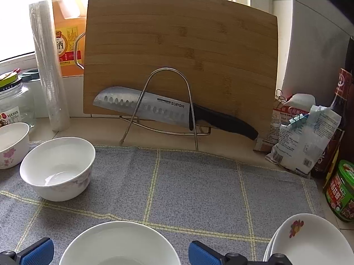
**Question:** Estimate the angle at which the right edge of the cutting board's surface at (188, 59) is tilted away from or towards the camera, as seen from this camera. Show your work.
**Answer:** Normal (right, down, forward): (0.01, 0.18, -0.98)
Result: 4 degrees away

